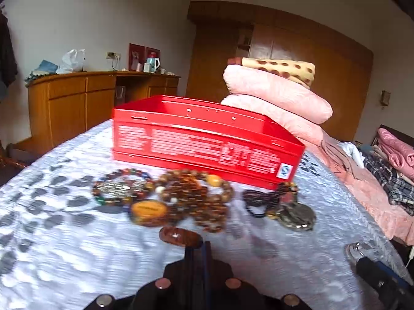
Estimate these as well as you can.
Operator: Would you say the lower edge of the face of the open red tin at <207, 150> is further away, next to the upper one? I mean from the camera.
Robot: Yes.
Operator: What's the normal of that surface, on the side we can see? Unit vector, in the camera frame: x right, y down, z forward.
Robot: (-0.04, 0.35, -0.94)
